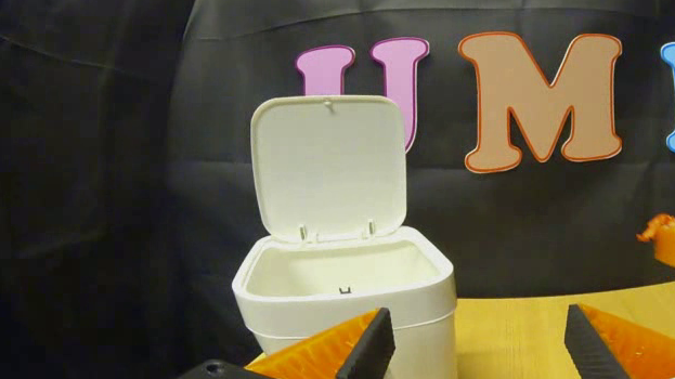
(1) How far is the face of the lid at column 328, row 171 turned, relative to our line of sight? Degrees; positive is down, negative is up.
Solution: 12
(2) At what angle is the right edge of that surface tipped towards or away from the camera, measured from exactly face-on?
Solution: Away from the camera by 2°
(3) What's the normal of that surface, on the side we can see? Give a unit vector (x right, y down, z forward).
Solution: [0.06, 0.26, -0.96]
